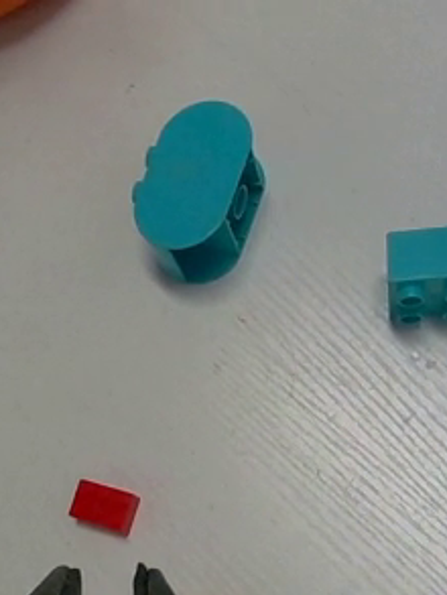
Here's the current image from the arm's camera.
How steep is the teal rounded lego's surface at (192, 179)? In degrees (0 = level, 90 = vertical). 1 degree
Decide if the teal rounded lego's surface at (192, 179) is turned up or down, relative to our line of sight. up
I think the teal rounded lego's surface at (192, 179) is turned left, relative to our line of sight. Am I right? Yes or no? yes
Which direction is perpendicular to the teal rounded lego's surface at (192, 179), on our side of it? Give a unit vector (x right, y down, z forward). (-0.22, -0.41, -0.88)
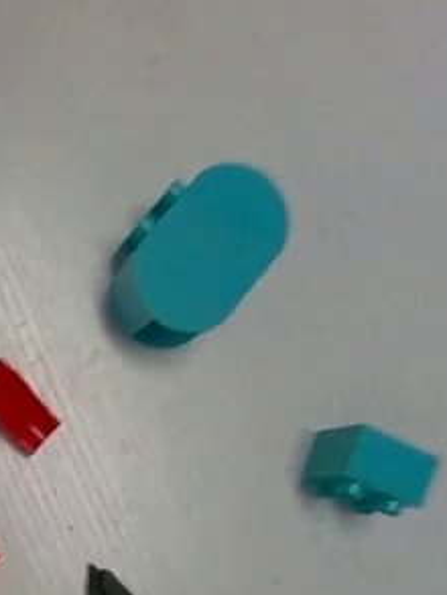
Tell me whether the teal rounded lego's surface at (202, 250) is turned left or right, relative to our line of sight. right
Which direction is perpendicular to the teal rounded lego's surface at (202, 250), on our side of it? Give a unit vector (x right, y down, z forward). (0.35, -0.23, -0.91)
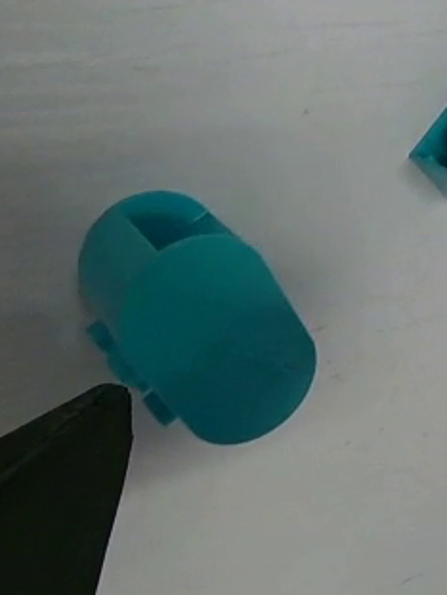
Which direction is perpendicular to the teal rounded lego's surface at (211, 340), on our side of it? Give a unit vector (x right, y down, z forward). (0.40, 0.42, -0.81)
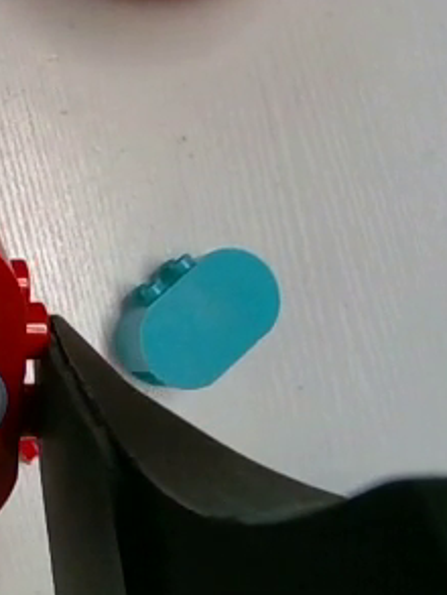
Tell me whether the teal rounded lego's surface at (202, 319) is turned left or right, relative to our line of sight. right
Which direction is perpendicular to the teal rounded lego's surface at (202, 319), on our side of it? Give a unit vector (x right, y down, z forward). (0.38, -0.07, -0.92)
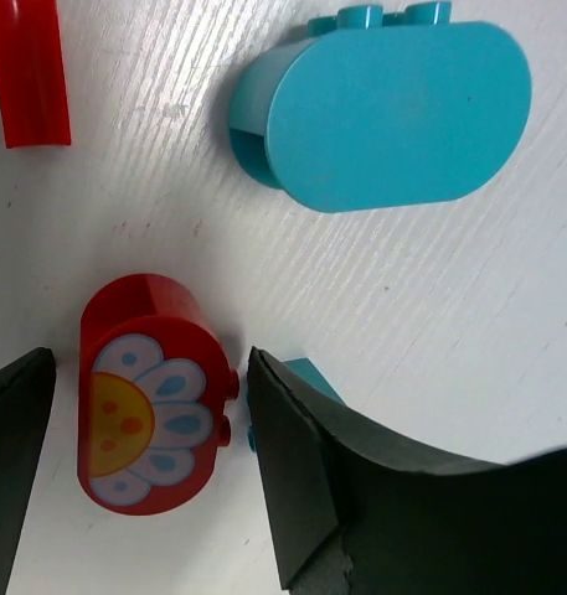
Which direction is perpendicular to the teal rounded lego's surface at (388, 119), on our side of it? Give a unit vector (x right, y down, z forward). (0.34, 0.38, -0.86)
